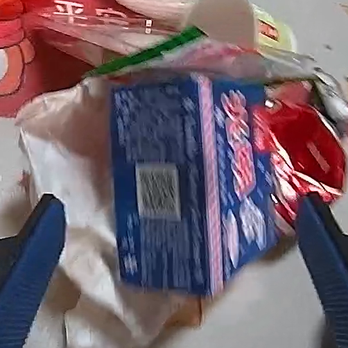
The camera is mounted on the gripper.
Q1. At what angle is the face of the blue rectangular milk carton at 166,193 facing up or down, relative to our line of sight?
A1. Down by 11 degrees

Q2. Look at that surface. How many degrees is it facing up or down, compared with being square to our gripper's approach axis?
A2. Up by 18 degrees

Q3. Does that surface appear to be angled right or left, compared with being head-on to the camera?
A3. Left

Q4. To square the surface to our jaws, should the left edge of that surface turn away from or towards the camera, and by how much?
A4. Turn it towards the camera by 26 degrees

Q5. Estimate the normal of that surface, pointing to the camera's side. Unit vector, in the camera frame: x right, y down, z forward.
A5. [-0.44, 0.13, -0.89]

